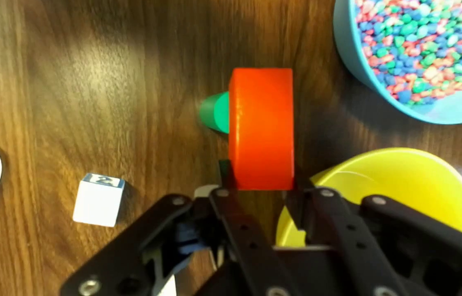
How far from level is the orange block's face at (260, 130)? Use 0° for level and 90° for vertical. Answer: 17°
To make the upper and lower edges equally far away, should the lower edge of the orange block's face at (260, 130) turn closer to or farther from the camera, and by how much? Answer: turn it 5° farther from the camera
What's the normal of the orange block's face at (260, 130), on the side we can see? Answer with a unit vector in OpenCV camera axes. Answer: (0.04, -0.03, -1.00)
